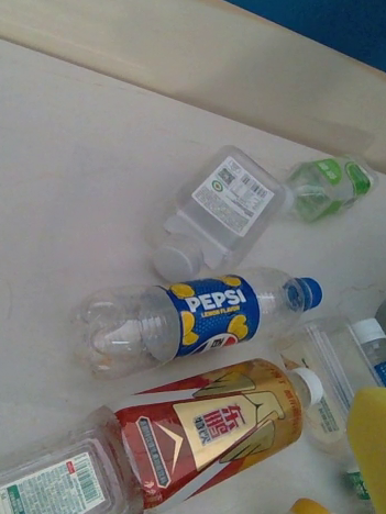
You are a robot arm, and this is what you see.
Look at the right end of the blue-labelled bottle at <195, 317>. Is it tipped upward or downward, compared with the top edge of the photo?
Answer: upward
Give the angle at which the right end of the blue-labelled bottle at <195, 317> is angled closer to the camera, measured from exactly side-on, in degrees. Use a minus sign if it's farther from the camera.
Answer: -39
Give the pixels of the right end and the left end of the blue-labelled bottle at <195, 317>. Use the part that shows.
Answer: <321, 289> and <76, 343>
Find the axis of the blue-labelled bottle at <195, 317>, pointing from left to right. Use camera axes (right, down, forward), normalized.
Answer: x=0.79, y=-0.11, z=0.60
